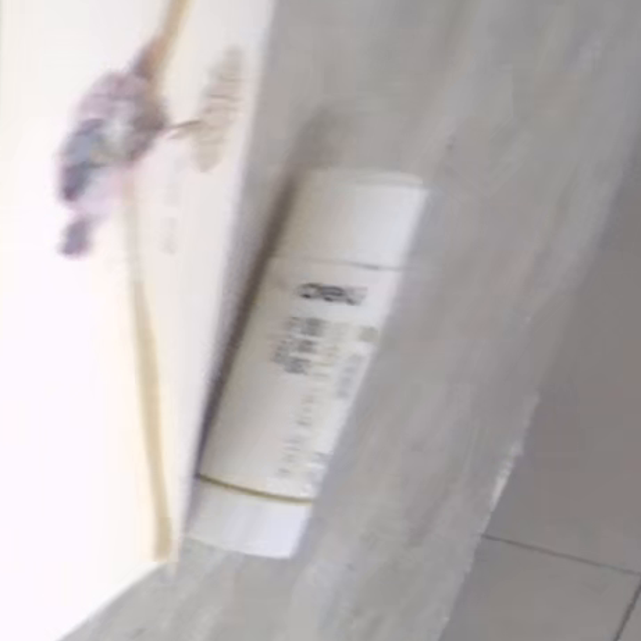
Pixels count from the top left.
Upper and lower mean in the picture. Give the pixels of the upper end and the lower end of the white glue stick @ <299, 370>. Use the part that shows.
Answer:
<377, 171> and <229, 550>
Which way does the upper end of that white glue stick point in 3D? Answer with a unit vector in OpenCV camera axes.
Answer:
[0.24, -0.97, -0.03]
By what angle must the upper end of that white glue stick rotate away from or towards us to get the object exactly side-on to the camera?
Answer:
turn it 4 deg away from us
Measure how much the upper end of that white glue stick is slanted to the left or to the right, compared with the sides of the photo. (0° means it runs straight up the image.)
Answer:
21 deg to the right
